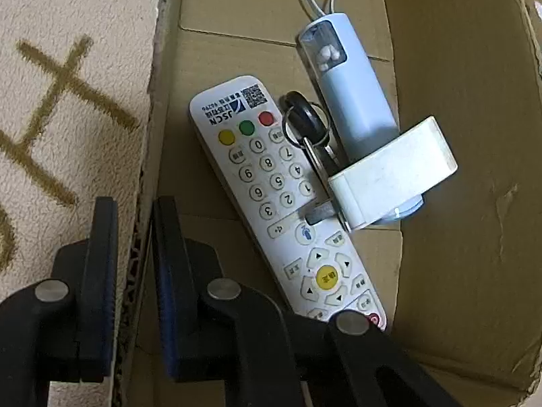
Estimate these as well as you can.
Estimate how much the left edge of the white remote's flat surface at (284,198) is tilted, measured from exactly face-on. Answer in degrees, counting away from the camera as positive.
-22
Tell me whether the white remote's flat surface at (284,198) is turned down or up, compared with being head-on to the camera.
Up.
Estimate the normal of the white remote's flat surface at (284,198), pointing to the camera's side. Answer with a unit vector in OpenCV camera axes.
(0.34, -0.17, -0.93)
